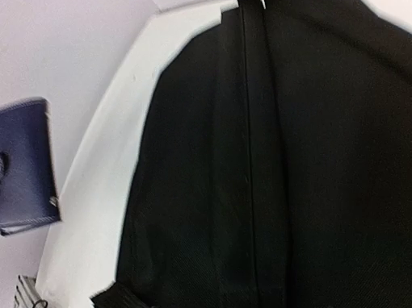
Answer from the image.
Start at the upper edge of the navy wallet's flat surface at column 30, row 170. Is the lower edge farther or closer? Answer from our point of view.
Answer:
Closer.
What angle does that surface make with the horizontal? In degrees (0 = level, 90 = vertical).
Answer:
50 degrees.
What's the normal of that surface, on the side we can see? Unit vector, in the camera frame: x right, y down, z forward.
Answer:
x=0.25, y=-0.21, z=-0.94
